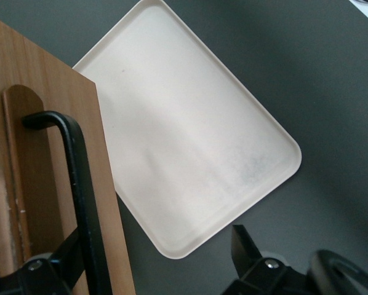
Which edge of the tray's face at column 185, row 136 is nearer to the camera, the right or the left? Right
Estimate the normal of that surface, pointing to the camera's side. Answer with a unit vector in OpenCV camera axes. (-0.18, -0.05, -0.98)
